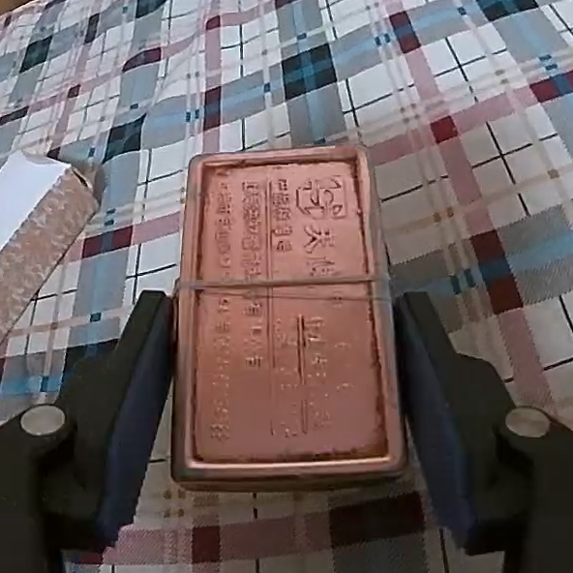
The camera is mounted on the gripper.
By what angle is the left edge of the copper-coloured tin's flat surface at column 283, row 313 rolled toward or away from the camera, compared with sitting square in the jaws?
away by 7 degrees
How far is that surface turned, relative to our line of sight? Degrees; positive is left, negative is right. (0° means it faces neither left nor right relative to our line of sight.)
7
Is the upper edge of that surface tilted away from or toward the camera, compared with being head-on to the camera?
away
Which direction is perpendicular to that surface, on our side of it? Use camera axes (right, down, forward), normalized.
[-0.10, -0.44, -0.89]
